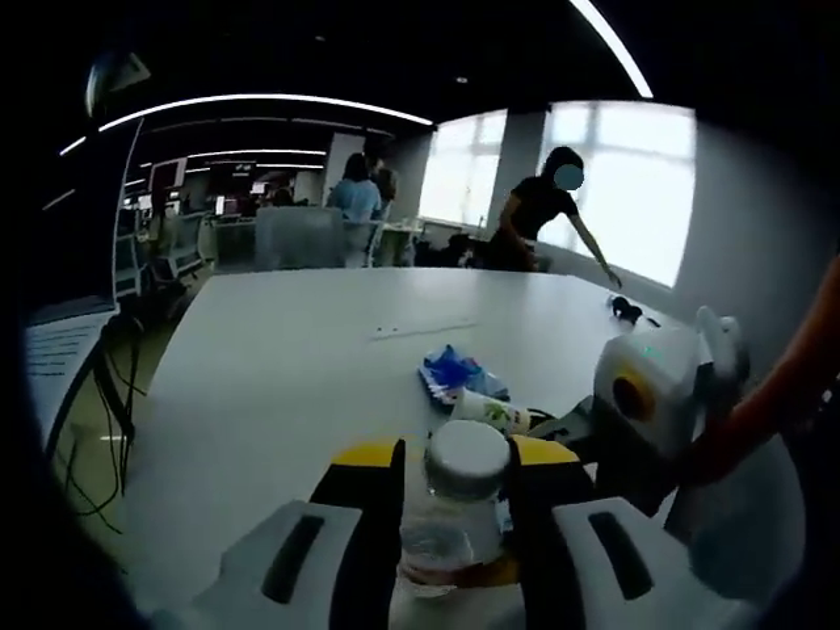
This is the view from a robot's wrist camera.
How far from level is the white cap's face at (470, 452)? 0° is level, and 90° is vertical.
10 degrees.
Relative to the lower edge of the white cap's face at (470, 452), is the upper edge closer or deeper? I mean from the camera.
Deeper.
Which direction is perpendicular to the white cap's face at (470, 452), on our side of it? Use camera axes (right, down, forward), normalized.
[0.03, -0.87, -0.49]
